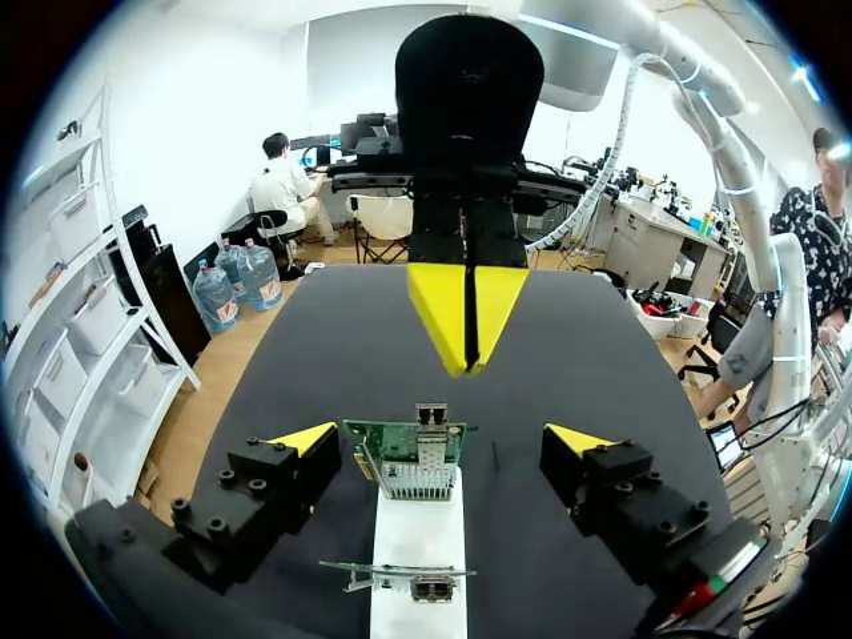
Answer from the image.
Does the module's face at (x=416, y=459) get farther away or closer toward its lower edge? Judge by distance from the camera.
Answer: farther away
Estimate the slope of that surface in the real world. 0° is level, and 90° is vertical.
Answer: 87 degrees
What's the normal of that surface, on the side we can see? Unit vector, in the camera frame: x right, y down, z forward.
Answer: [-0.05, 0.58, -0.81]
